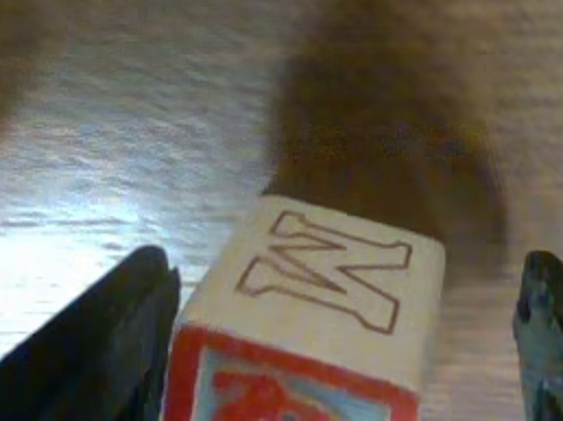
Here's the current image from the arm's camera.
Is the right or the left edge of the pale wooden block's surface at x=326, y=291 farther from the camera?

Right.

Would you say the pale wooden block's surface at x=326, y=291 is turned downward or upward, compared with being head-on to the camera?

Up.

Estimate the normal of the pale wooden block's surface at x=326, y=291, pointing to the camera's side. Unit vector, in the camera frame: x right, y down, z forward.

x=0.15, y=-0.77, z=-0.62

